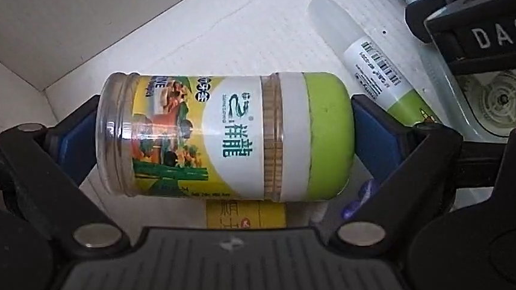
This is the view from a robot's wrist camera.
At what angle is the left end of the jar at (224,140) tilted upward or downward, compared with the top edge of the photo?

0 deg

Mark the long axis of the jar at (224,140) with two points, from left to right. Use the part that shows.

(95,135) and (354,137)

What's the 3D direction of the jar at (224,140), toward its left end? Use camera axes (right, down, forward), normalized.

(-1.00, 0.00, -0.06)

